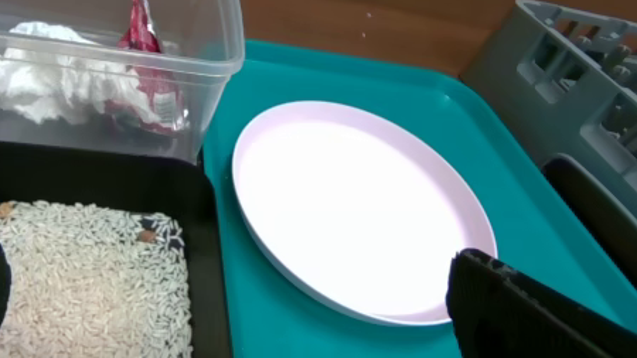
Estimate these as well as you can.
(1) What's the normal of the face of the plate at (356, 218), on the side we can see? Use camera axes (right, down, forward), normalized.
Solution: [0.32, -0.62, -0.72]
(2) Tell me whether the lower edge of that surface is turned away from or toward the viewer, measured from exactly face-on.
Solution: Toward the viewer
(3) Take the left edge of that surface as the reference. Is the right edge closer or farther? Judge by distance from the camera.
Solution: Farther
